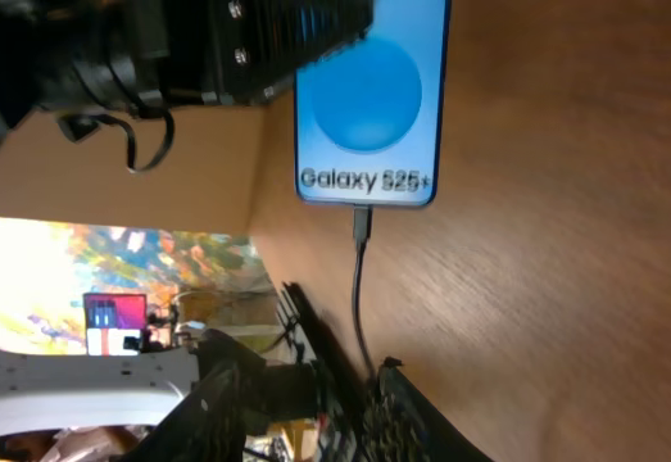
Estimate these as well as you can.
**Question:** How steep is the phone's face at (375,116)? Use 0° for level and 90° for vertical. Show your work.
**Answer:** Normal (right, down, forward): (-0.24, 0.25, -0.94)
Up: (-0.90, -0.06, -0.43)
Result: 53°.

